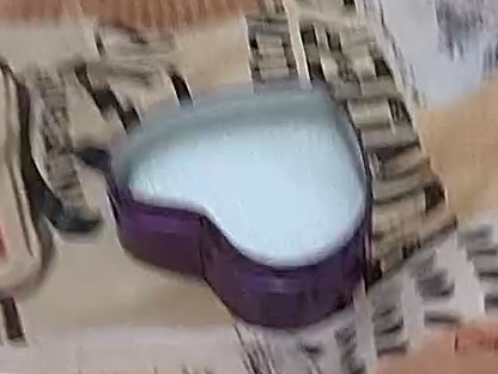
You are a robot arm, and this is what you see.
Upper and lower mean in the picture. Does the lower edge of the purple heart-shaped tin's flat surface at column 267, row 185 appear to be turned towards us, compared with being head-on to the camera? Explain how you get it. Normal (right, down, forward): x=-0.09, y=-0.74, z=-0.67
Result: Yes.
